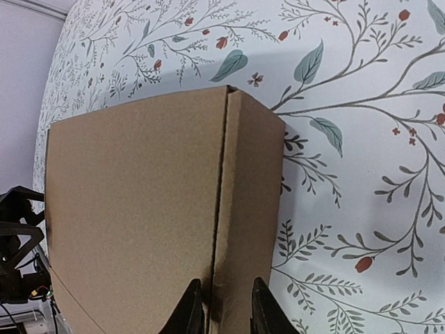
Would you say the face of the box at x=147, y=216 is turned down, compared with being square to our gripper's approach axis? No
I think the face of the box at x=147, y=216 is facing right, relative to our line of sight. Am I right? No
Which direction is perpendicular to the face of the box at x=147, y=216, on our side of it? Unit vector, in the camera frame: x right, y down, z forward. x=-0.54, y=-0.06, z=-0.84
